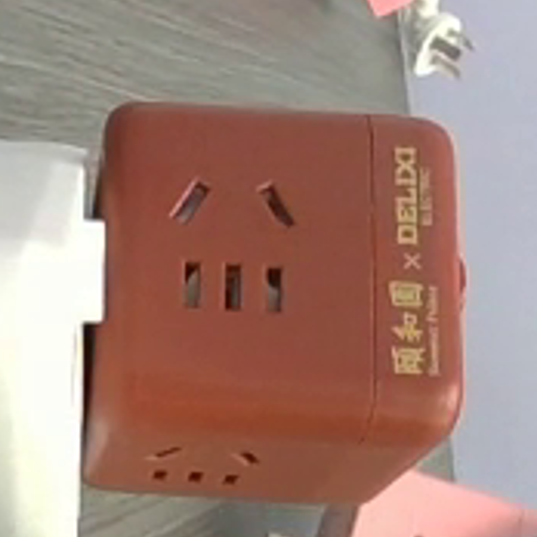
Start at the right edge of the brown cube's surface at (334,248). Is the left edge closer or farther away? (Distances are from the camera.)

Closer

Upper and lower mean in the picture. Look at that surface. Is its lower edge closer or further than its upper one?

Closer

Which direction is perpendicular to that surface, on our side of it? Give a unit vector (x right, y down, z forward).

[0.21, -0.42, -0.88]

